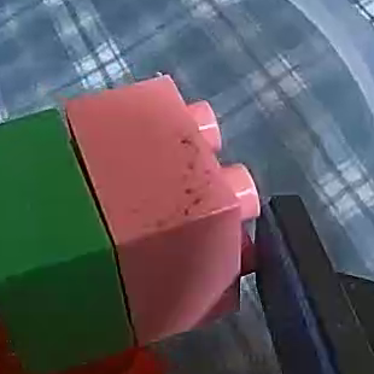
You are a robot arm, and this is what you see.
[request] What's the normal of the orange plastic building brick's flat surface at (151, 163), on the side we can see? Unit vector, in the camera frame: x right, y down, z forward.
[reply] [-0.04, -0.57, -0.82]
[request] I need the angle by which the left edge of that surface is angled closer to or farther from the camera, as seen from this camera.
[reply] 5° farther
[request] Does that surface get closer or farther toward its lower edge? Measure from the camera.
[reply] closer
